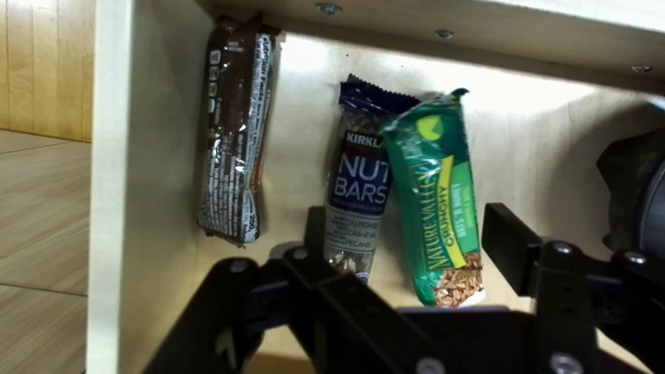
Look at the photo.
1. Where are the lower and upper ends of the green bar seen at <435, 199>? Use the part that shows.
<452, 307> and <418, 96>
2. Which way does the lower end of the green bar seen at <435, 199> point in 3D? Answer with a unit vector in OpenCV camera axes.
(0.21, 0.95, 0.22)
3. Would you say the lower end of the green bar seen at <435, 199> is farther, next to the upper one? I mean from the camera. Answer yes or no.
yes
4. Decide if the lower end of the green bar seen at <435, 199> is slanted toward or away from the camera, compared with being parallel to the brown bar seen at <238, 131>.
away
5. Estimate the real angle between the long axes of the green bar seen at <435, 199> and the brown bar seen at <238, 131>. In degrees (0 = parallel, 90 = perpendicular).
24°
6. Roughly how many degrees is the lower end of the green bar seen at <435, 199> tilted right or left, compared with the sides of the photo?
right by 9°
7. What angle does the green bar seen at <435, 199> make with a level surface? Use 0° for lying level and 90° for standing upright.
1°
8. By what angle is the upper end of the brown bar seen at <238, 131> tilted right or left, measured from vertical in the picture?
right by 9°
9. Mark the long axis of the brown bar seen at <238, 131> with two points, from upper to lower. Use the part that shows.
<257, 13> and <220, 242>
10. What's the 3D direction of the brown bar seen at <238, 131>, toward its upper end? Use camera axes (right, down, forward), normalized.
(0.19, -0.98, -0.11)
